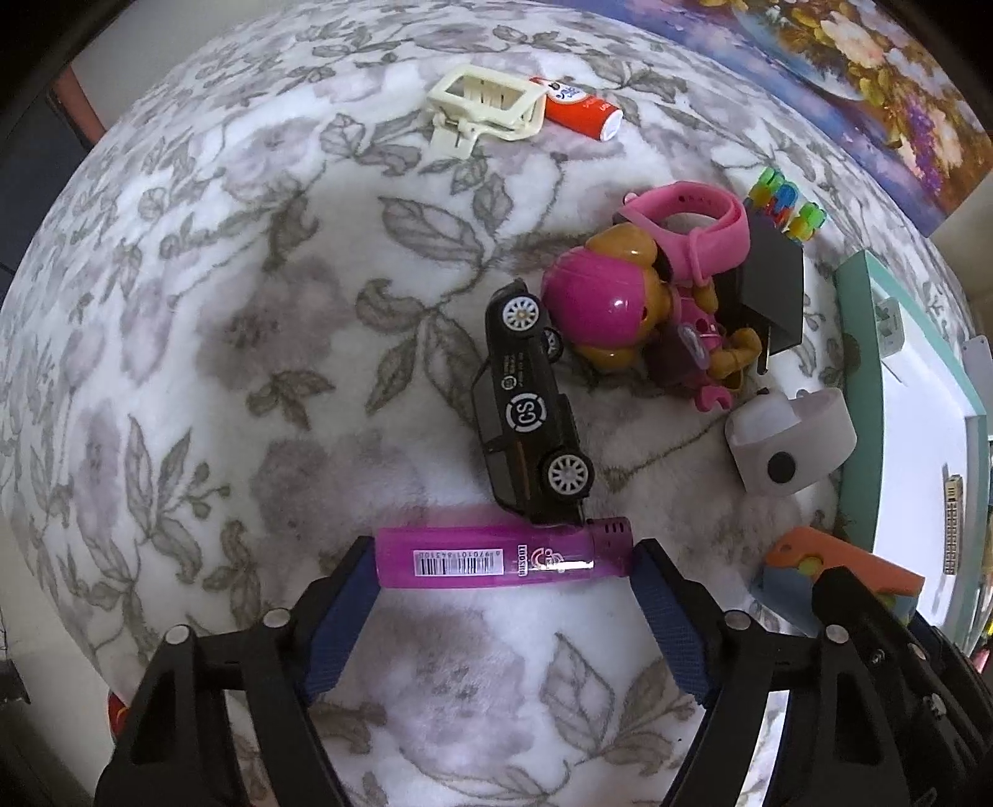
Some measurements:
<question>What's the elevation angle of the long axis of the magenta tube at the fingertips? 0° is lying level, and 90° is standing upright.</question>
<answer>0°.</answer>
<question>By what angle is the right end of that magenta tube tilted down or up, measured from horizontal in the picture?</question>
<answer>2° up.</answer>
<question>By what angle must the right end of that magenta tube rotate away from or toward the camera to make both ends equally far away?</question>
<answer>Turn it 5° toward the camera.</answer>
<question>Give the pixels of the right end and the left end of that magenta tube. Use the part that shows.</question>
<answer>(633, 548) and (375, 556)</answer>
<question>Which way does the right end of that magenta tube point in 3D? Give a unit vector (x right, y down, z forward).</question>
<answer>(1.00, 0.00, 0.06)</answer>
